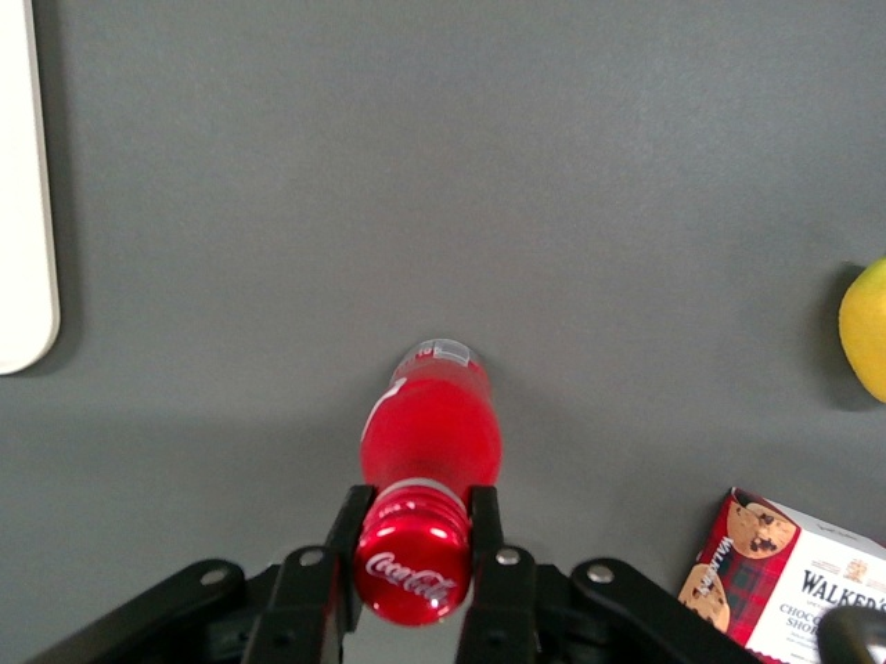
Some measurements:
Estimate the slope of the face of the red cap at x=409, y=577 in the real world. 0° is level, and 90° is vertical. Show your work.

Normal (right, down, forward): (0.03, 0.20, -0.98)
Up: (0.01, 0.12, -0.99)
Result: 5 degrees

